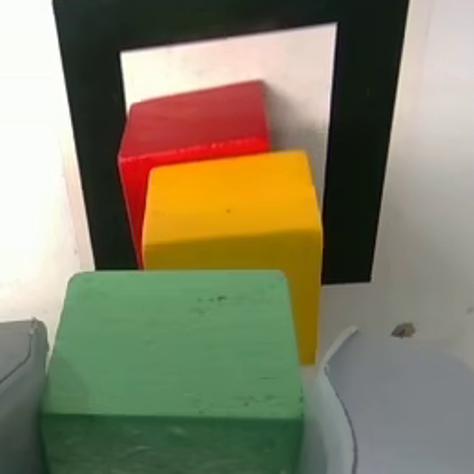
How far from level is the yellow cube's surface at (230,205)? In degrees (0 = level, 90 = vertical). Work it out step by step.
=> Normal (right, down, forward): [-0.06, -0.83, -0.56]
Up: [0.04, 0.51, -0.86]
Result: 87 degrees
